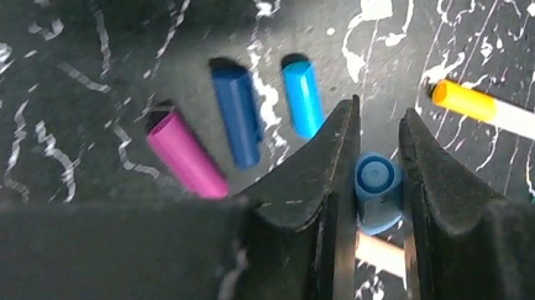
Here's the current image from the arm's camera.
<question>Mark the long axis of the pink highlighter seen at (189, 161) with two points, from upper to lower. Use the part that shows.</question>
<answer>(155, 123) and (222, 199)</answer>
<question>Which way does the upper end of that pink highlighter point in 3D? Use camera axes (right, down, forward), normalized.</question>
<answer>[-0.50, -0.66, -0.56]</answer>
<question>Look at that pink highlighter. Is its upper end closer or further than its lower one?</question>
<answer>closer</answer>
